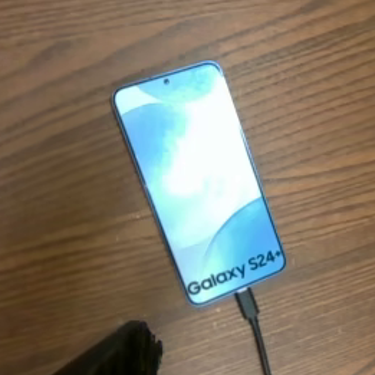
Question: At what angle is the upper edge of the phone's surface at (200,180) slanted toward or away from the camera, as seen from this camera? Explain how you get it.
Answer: Normal (right, down, forward): x=0.05, y=0.06, z=-1.00
Result: Toward the camera by 3°

